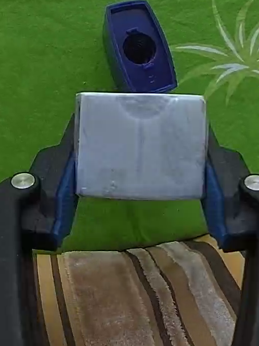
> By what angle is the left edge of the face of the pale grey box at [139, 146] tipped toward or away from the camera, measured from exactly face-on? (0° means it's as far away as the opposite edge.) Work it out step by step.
Normal (right, down, forward): x=0.02, y=0.17, z=-0.98
Result: 3 deg toward.
